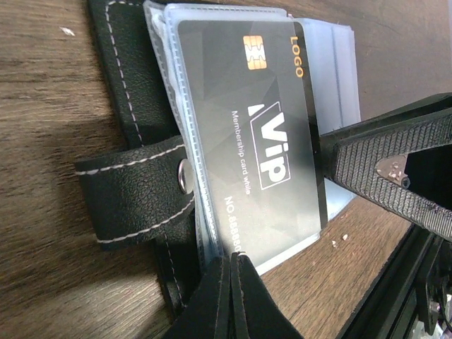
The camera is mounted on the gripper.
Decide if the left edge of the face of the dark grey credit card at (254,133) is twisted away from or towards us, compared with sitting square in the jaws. towards
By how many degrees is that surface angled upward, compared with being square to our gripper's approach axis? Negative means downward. 19
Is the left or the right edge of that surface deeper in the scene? right
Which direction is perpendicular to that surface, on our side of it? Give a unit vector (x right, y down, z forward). (0.59, 0.07, -0.81)
